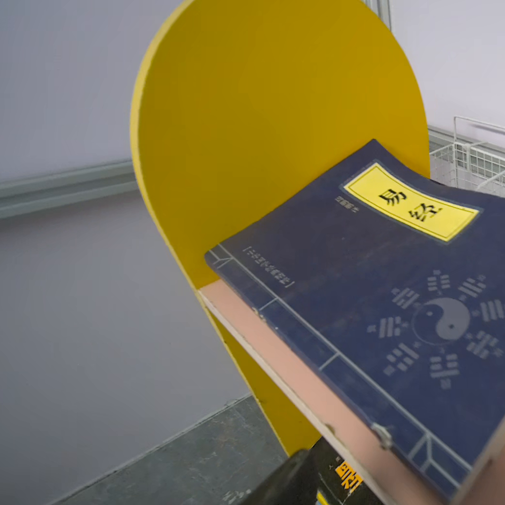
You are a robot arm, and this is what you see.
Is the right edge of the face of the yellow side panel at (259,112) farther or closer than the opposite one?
Farther
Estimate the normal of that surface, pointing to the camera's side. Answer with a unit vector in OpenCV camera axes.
[0.37, 0.32, -0.87]
